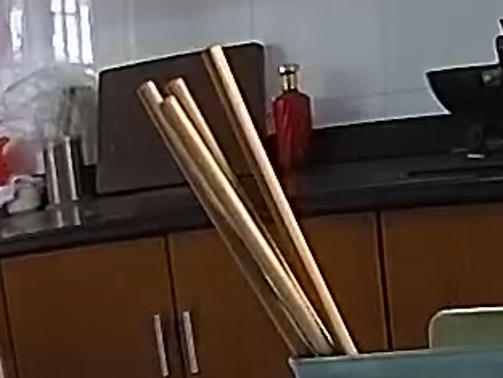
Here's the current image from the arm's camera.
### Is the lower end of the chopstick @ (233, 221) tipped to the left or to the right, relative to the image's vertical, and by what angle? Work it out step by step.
Ends: lower (322, 360); upper (148, 80)
Result: to the right by 32°

